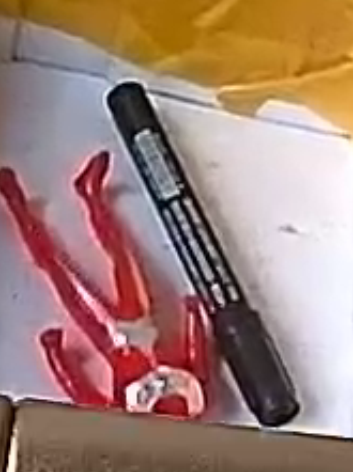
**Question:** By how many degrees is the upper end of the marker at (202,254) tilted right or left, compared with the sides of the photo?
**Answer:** left by 26°

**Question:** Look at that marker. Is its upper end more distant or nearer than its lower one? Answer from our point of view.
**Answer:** more distant

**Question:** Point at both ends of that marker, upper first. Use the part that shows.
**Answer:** (118,82) and (285,427)

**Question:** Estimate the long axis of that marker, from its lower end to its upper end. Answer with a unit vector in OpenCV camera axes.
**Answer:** (-0.36, -0.76, 0.55)

